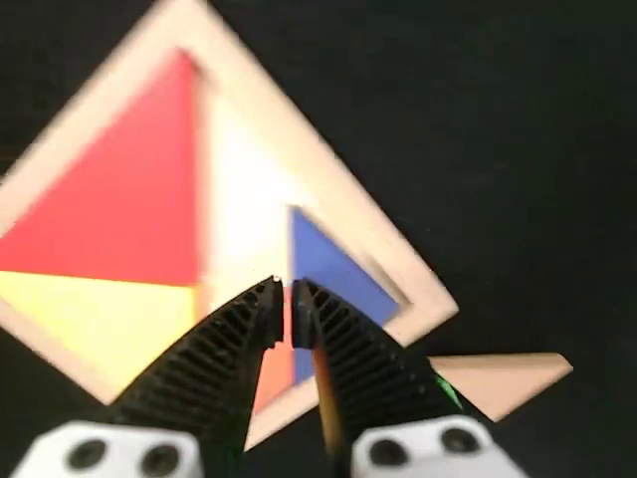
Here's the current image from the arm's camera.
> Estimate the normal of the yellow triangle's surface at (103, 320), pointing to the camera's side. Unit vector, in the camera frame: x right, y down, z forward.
(-0.01, 0.39, -0.92)
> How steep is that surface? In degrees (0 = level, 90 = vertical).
1 degree
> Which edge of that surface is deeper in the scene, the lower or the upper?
Lower
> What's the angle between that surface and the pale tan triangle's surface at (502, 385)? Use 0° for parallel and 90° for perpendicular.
2 degrees
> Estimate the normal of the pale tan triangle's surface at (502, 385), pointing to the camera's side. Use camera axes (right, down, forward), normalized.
(-0.04, 0.42, -0.91)
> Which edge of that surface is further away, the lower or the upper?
Lower
